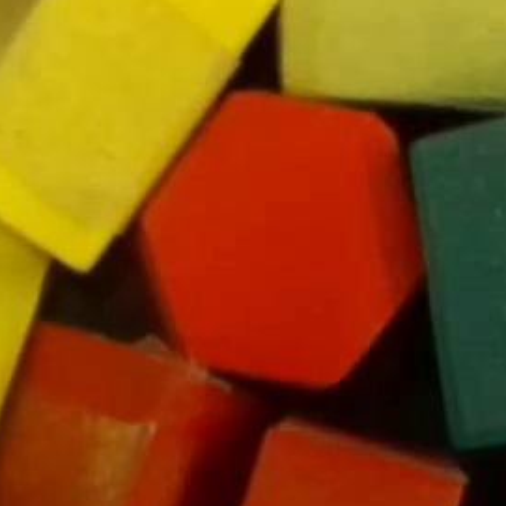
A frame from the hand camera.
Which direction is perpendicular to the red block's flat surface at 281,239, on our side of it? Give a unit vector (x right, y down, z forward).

(0.01, 0.01, -1.00)

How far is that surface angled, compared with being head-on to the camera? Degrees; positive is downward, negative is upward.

0

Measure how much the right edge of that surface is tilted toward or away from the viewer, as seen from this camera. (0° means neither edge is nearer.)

1 deg away from the viewer.

